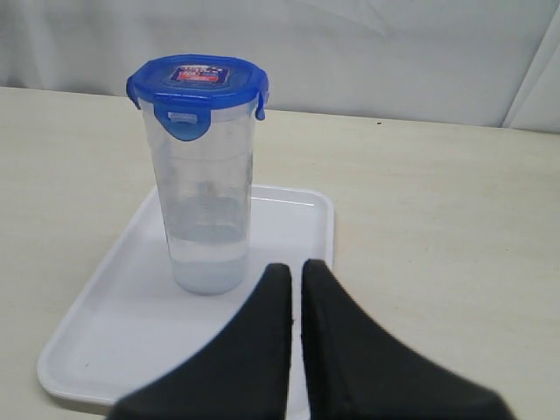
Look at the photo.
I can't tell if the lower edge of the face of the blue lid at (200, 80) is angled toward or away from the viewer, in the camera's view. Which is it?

toward the viewer

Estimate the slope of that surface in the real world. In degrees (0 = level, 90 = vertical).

1 degree

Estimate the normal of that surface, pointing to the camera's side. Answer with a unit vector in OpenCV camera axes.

[0.06, -0.81, -0.59]

